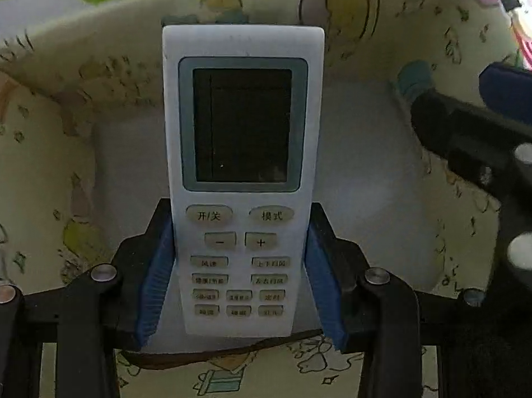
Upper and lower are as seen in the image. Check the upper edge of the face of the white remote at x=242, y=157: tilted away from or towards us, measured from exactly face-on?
towards
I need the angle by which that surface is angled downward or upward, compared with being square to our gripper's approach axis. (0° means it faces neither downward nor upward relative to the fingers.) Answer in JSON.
{"direction": "up", "degrees": 1}
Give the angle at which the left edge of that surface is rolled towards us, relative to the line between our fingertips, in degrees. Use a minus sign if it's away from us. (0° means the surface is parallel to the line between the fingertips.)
-1
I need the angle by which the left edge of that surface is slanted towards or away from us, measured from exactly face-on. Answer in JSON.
{"direction": "towards", "degrees": 1}
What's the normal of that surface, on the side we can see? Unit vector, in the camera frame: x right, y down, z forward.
[0.07, 0.46, -0.88]
